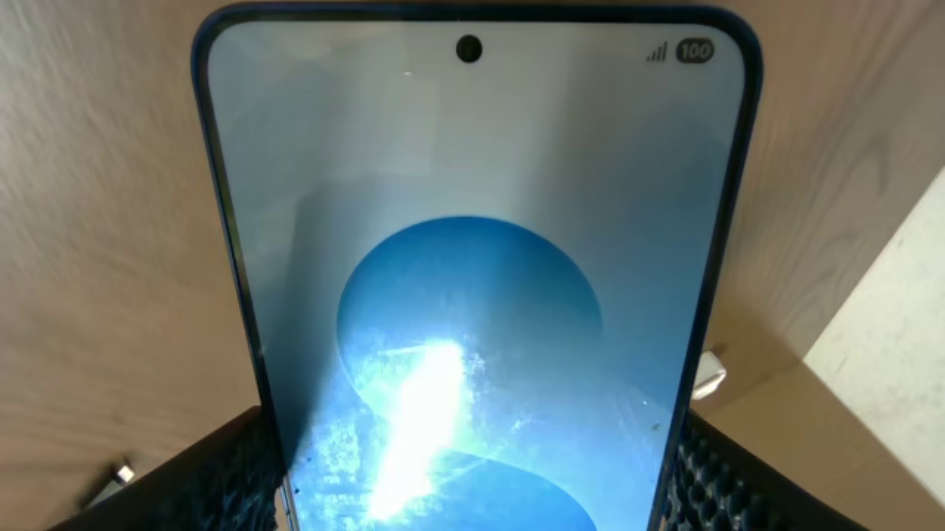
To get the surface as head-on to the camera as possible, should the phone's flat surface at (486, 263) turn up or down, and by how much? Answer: turn it 22° up
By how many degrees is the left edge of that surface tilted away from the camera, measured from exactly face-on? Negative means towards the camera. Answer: 1
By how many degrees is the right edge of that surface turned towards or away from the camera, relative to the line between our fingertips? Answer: 2° towards the camera
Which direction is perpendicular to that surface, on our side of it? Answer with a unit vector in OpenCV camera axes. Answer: x=-0.05, y=0.38, z=-0.93
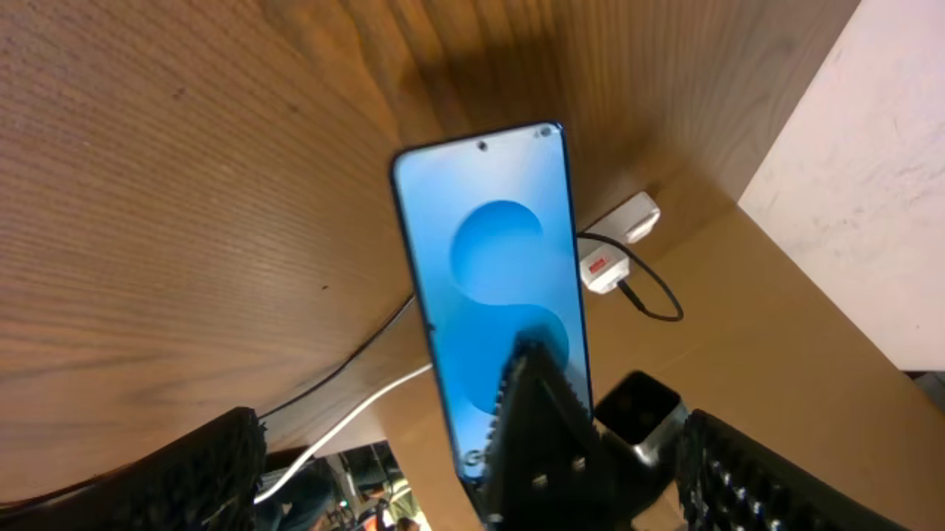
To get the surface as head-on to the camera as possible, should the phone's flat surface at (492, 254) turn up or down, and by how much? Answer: turn it 18° up
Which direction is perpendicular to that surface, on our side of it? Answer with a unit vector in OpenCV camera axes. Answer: x=0.31, y=0.31, z=-0.90
